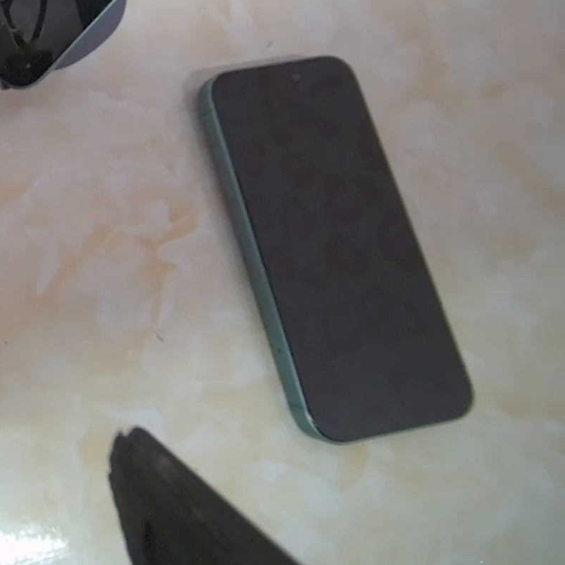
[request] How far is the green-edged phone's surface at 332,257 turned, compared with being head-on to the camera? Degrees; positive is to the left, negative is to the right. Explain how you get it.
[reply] Normal (right, down, forward): (0.66, -0.09, -0.75)
Result: -45
